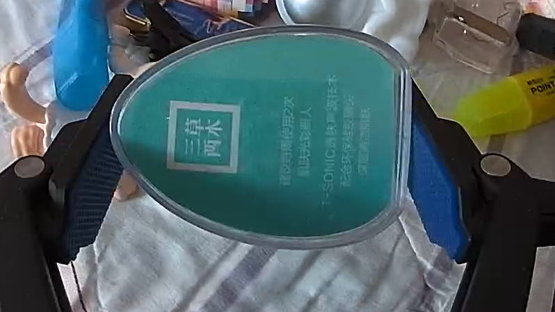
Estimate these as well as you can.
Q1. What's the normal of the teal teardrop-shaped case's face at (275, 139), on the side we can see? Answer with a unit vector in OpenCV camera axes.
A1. [0.08, -0.17, -0.98]

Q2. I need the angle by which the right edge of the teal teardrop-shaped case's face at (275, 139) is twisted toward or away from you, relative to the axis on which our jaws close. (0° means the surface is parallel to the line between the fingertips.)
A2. 1 degree away

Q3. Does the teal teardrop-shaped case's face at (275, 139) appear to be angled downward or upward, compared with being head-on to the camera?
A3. Up

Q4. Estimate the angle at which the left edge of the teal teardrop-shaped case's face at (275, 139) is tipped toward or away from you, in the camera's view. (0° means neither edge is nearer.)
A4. 4 degrees toward

